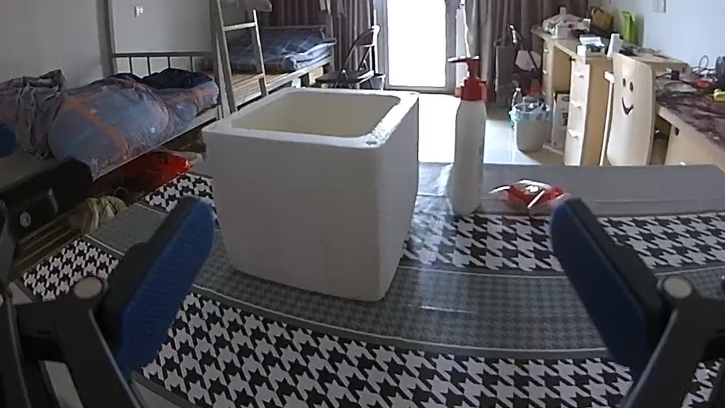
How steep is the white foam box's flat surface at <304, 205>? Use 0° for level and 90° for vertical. 89°.
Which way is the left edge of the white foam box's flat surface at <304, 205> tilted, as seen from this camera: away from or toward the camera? Away from the camera.
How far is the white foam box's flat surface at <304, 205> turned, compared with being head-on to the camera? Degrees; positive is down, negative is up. 32
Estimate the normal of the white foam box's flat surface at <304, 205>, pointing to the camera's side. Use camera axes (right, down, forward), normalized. [-0.29, 0.48, -0.83]
